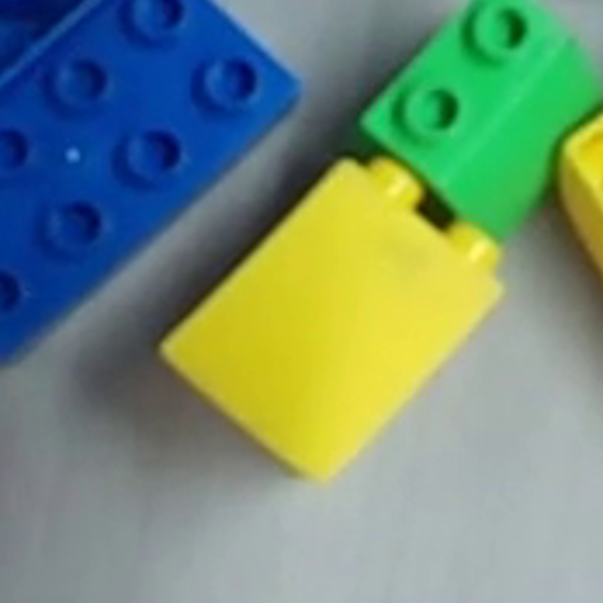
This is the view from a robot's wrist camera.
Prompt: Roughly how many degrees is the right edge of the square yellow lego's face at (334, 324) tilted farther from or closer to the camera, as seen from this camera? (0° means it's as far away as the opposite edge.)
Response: 6 degrees farther from the camera.

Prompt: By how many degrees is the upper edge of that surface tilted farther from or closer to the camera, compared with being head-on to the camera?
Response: 3 degrees farther from the camera.

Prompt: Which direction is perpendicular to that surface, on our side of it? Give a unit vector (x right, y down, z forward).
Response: [0.08, -0.08, -0.99]

